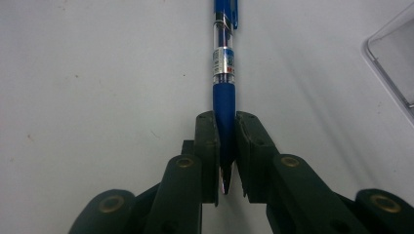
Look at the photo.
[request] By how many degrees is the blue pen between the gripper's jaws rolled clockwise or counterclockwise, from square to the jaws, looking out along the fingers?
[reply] CCW by 1°
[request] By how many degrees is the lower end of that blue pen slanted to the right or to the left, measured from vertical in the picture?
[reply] right by 2°
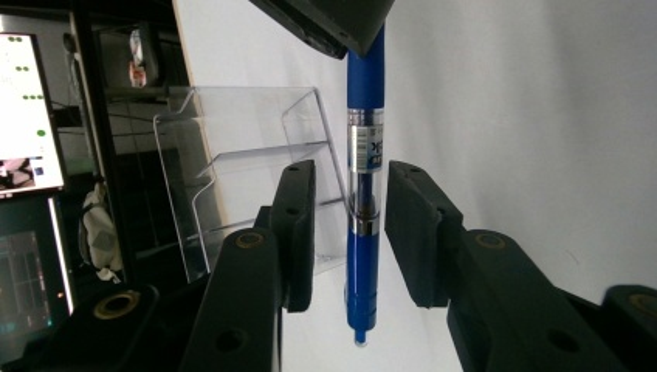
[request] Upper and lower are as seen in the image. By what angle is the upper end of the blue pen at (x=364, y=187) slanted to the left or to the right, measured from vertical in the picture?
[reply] right by 1°
